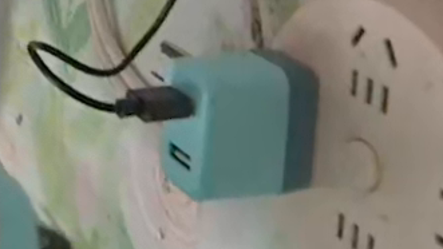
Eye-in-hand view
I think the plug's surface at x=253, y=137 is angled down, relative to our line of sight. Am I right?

yes

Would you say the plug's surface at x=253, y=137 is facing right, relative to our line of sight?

yes

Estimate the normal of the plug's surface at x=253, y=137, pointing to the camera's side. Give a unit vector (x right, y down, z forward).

(0.58, 0.34, -0.74)

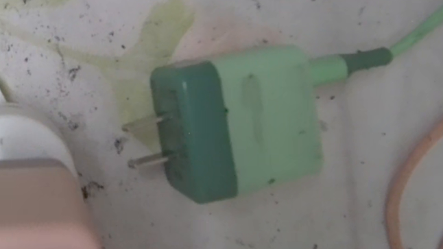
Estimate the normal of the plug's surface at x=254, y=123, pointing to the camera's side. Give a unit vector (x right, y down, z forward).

(0.50, 0.12, -0.86)

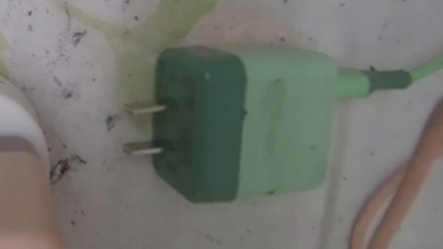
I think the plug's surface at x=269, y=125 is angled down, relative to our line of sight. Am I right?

yes

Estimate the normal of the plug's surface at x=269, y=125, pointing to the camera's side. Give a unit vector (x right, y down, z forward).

(0.59, 0.27, -0.76)

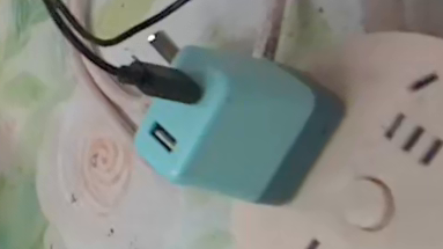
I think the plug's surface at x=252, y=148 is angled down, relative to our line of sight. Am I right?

yes

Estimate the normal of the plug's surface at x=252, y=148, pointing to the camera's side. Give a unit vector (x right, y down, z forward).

(0.52, 0.50, -0.69)

